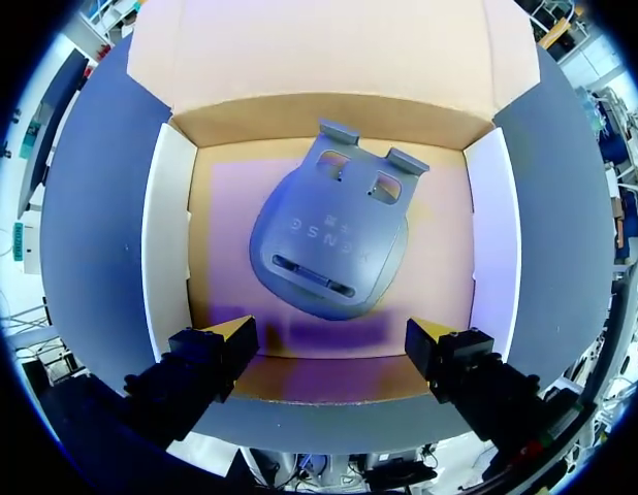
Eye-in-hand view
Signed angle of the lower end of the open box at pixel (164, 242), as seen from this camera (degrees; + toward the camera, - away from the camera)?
-1

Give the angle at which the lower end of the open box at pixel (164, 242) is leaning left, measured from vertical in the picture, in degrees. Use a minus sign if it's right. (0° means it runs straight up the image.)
1

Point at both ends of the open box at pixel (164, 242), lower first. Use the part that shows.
(178, 358) and (182, 126)

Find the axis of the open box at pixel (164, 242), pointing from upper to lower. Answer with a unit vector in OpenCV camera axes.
(-0.02, 1.00, 0.02)

